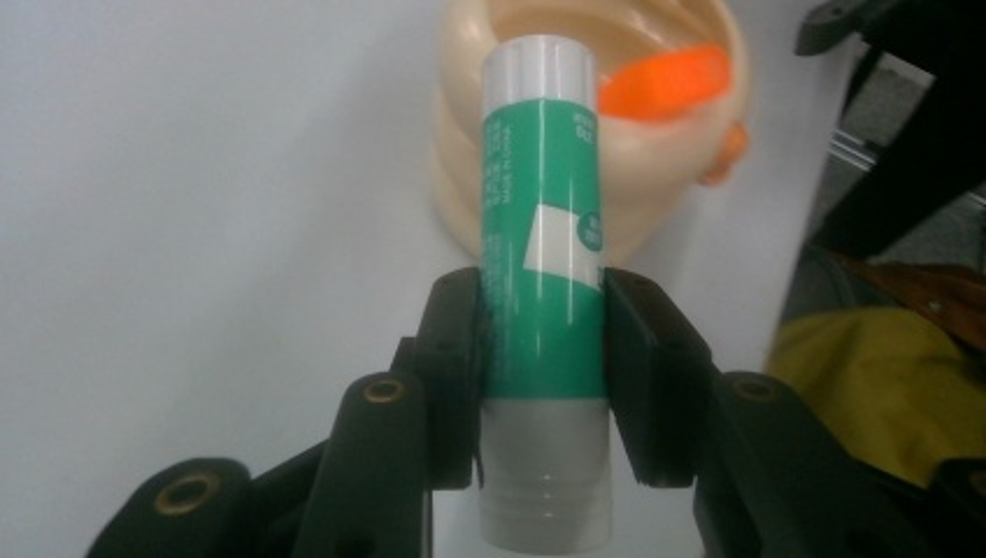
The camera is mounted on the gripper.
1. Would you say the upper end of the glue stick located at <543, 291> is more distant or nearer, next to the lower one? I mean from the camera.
More distant
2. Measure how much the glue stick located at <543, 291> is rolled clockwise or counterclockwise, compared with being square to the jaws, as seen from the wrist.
0 deg
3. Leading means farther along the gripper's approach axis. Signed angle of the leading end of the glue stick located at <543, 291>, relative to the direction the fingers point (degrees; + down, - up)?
-62
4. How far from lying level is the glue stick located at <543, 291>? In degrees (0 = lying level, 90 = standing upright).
11 deg
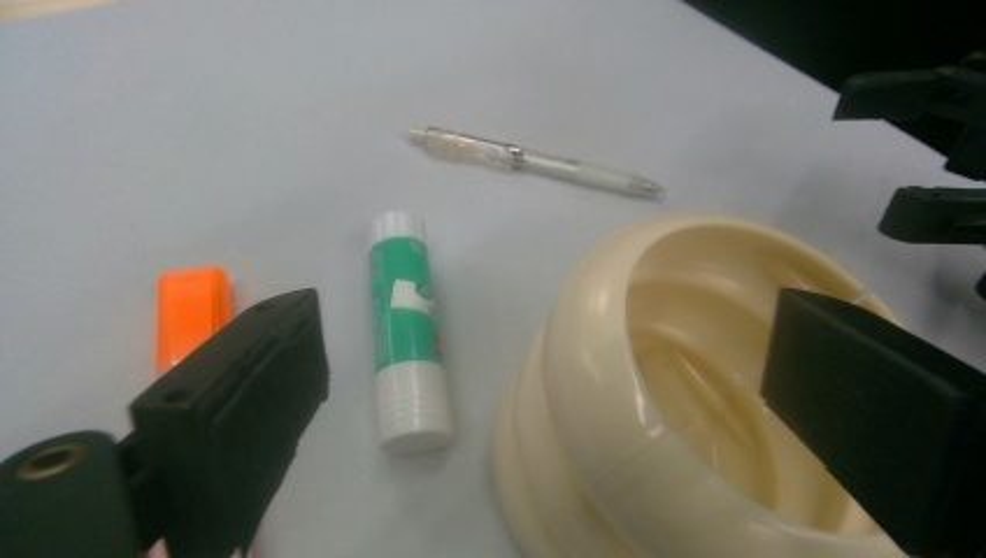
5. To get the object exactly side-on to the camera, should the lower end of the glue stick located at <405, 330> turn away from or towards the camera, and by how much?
Turn it 29 deg away from the camera
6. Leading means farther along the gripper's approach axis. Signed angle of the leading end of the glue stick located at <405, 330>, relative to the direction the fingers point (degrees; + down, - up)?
-40
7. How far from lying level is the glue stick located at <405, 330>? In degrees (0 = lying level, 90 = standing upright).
1 deg
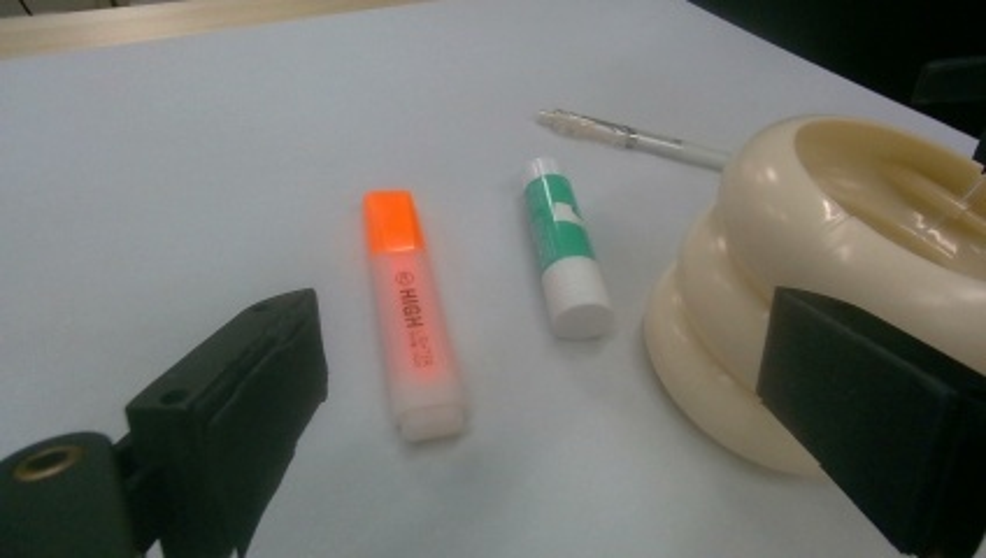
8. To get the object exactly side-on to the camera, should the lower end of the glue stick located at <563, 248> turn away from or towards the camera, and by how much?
Turn it 42 deg away from the camera
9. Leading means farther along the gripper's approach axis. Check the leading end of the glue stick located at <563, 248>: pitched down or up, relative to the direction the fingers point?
Up
